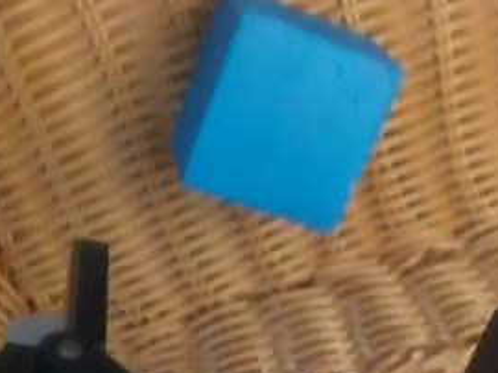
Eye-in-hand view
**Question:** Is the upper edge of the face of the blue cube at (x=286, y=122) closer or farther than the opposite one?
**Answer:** Closer.

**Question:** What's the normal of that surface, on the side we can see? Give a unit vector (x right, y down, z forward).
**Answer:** (0.06, 0.32, -0.95)

